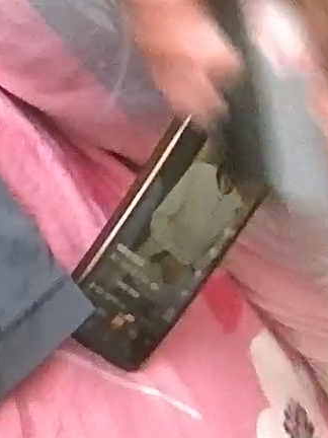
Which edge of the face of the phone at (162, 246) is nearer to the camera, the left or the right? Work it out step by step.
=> Normal (right, down, forward): [0.55, 0.38, -0.74]
Result: the left edge
